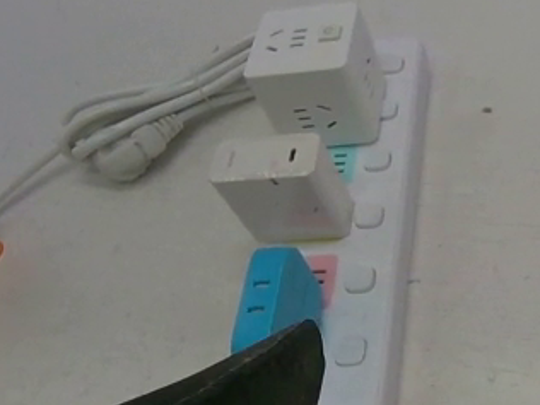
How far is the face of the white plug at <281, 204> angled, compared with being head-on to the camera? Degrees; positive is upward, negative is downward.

-54

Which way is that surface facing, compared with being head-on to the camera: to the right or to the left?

to the left

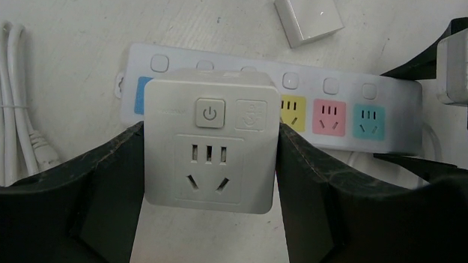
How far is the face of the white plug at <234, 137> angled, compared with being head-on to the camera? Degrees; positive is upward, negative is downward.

-14

